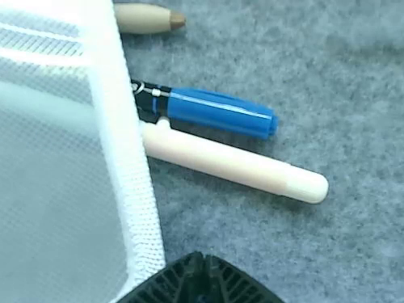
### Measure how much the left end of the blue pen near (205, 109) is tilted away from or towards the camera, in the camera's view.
8° away from the camera

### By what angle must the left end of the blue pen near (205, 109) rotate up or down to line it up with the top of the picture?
Turn it 11° down

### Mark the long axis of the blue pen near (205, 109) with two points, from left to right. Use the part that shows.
(130, 94) and (277, 124)

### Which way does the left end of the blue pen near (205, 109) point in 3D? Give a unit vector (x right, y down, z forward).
[-0.98, -0.19, 0.12]

